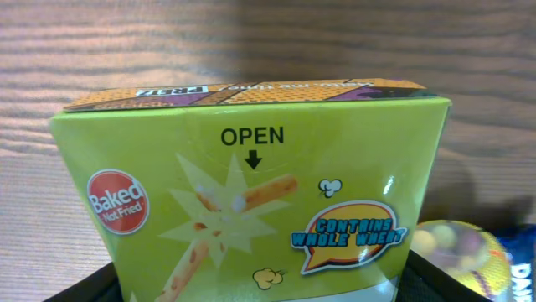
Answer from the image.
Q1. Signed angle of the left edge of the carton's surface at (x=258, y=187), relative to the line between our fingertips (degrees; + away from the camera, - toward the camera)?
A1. -3

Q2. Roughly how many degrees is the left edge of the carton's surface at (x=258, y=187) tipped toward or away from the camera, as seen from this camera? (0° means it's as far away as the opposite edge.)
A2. toward the camera by 1 degree

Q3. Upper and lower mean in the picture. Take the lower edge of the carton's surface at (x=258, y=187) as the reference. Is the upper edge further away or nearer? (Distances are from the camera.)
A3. nearer

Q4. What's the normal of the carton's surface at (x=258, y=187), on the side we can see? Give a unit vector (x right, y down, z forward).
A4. x=0.05, y=0.35, z=-0.94

